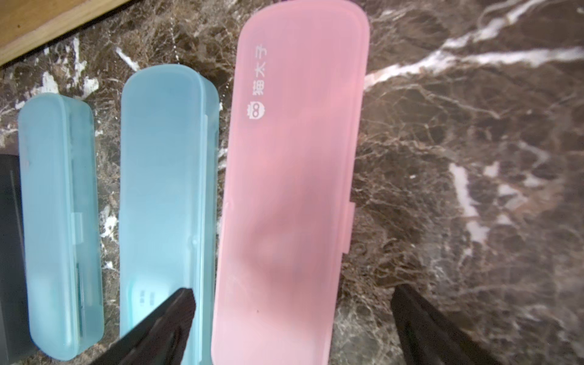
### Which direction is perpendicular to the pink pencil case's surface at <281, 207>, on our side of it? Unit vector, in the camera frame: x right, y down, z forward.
(-0.25, 0.00, -0.97)

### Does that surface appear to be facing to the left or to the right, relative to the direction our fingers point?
To the left

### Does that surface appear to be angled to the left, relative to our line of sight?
Yep

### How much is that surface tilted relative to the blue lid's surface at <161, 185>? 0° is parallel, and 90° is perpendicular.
2 degrees

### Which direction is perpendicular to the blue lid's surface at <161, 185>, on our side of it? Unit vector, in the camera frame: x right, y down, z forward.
(-0.27, 0.03, -0.96)

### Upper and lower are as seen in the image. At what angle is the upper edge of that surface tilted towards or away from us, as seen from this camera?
3 degrees towards us

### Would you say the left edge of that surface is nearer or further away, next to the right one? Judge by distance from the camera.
Further away

